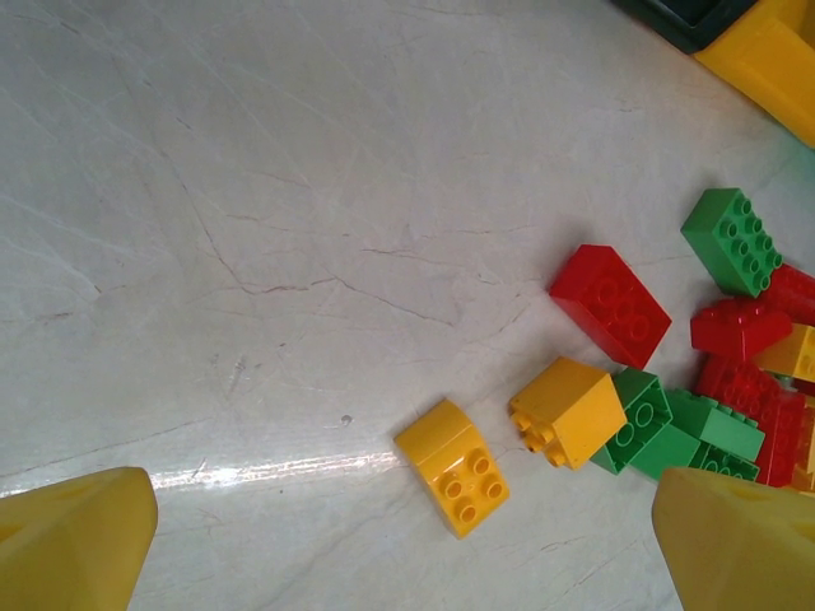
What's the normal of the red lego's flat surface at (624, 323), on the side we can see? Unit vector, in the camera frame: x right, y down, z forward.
(0.41, 0.18, -0.90)

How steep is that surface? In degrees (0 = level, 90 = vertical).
2 degrees.

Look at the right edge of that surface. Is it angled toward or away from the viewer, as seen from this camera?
Away.

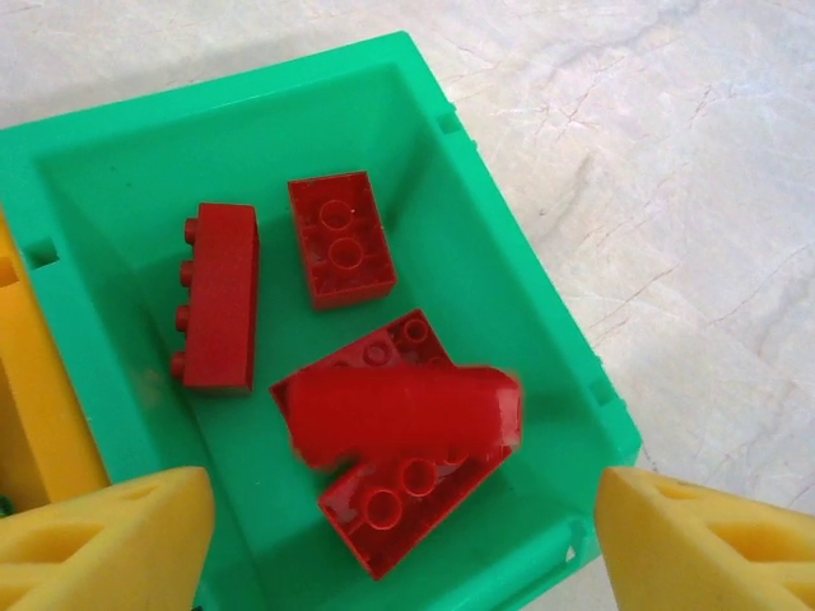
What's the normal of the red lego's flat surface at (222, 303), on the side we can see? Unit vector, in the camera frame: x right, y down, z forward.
(0.22, -0.26, -0.94)

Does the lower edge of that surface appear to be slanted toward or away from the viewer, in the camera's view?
Toward.

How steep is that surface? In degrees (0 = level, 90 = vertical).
1 degree.

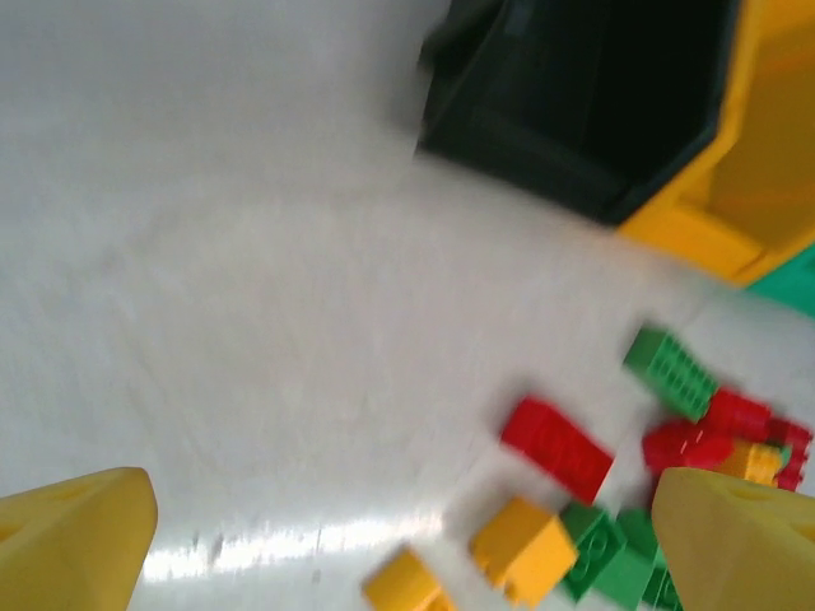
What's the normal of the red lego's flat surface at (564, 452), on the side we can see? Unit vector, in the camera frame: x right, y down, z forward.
(0.43, 0.05, -0.90)

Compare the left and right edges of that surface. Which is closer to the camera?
Left.

